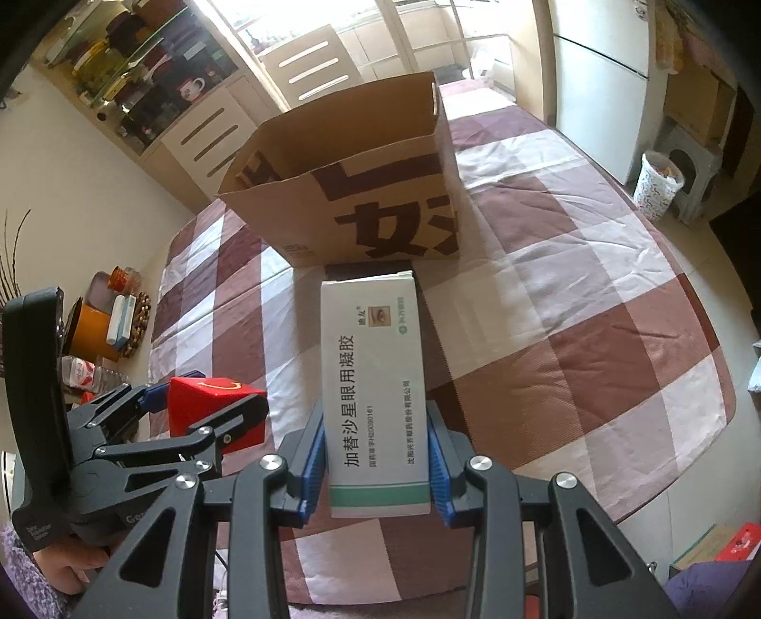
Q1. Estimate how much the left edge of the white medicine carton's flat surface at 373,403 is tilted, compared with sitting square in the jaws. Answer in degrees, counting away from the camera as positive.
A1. 4

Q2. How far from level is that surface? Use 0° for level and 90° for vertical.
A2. 18°

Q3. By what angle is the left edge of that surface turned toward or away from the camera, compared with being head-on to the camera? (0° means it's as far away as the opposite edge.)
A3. away by 4°

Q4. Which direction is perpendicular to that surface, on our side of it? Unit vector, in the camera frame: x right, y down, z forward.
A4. (-0.04, -0.29, -0.96)

